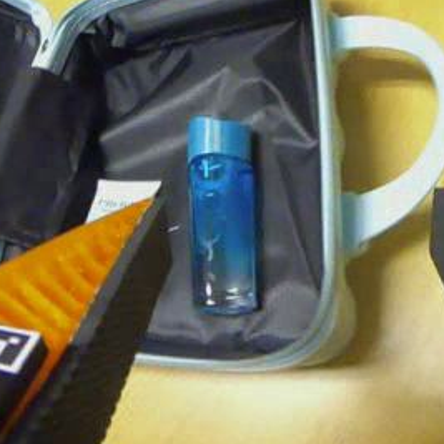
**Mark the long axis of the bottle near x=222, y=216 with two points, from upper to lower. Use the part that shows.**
x=218, y=117 and x=229, y=313

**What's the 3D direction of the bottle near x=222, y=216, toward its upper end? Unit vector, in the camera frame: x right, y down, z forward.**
[-0.04, -0.95, 0.30]

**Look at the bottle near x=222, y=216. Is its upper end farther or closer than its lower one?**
Farther

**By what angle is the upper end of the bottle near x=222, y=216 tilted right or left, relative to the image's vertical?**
Left by 3 deg

